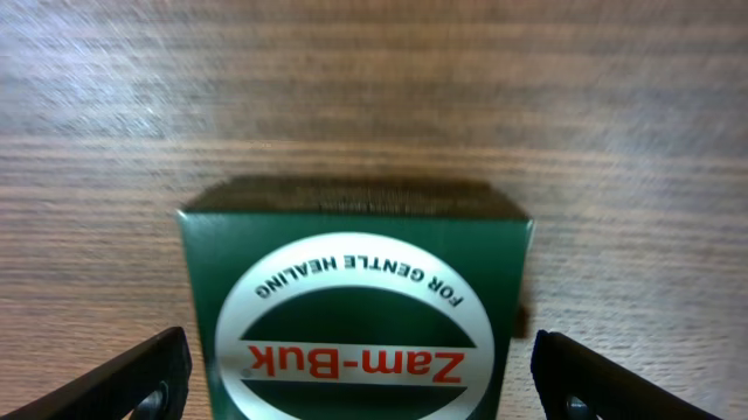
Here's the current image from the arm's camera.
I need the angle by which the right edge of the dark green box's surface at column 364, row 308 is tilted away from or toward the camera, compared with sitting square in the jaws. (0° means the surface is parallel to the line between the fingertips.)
2 degrees toward
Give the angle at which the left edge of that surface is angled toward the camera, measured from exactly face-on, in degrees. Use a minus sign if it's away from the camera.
-4
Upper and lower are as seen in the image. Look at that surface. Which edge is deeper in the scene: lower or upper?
Lower
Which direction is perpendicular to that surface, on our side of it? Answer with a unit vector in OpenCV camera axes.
(-0.03, 0.30, -0.95)
